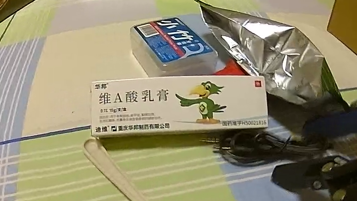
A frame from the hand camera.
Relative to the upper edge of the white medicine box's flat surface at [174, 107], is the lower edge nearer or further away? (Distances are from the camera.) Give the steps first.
Normal (right, down, forward): x=0.08, y=-0.25, z=-0.97
Result: nearer
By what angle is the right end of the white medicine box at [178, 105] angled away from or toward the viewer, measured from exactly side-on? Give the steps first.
Ends: right [267, 101]; left [89, 112]
Axis, left to right (right, down, forward): x=0.99, y=-0.06, z=0.10
Result: 6° away
